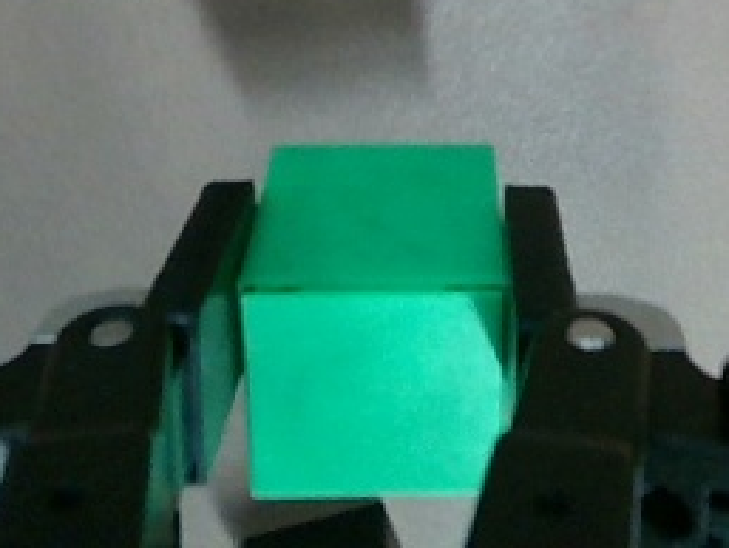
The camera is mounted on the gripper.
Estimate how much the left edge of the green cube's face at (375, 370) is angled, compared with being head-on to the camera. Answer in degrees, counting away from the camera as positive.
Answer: 2
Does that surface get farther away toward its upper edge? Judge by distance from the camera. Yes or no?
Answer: No.
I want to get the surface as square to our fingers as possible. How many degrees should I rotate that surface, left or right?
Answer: Turn it 2° left.
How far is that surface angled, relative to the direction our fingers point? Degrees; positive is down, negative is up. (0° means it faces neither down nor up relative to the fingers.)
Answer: 5
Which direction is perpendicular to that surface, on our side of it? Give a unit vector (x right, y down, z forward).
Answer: x=-0.04, y=0.50, z=-0.87
